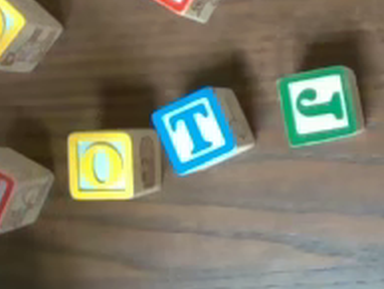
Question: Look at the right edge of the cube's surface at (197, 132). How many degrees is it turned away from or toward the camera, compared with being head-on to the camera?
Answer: 21 degrees toward

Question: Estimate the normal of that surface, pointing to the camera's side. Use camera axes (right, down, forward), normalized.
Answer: (-0.37, 0.05, -0.93)

